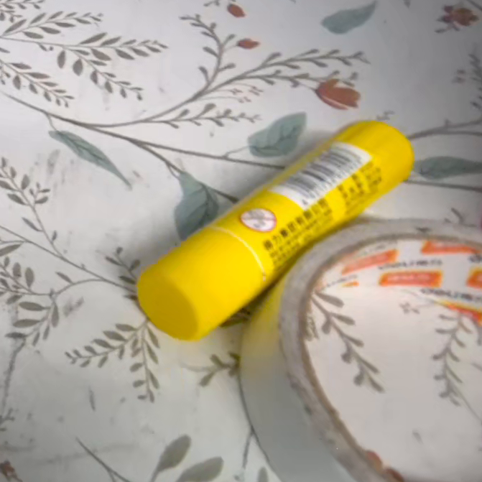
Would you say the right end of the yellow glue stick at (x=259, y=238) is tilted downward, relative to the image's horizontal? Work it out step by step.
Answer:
Ends: right (x=396, y=129); left (x=152, y=323)
Result: no
